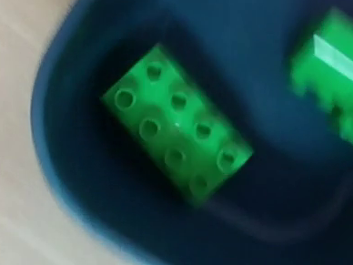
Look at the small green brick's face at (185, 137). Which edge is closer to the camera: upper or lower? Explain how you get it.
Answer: Normal (right, down, forward): x=-0.08, y=0.27, z=-0.96
Result: Upper.
